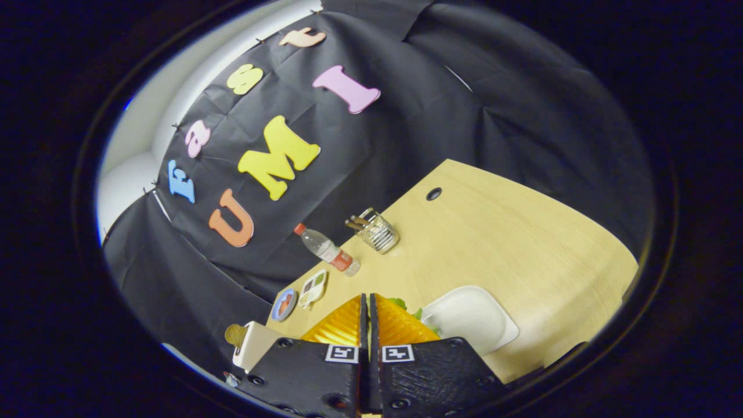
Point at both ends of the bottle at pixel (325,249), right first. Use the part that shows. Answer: (356,272) and (296,226)
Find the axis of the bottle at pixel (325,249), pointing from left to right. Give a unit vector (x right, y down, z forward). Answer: x=0.66, y=0.70, z=0.25
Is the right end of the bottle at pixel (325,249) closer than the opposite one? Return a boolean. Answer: False
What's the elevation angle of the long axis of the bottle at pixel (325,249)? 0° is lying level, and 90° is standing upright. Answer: 86°.
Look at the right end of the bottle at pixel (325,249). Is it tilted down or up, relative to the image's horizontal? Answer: Down.
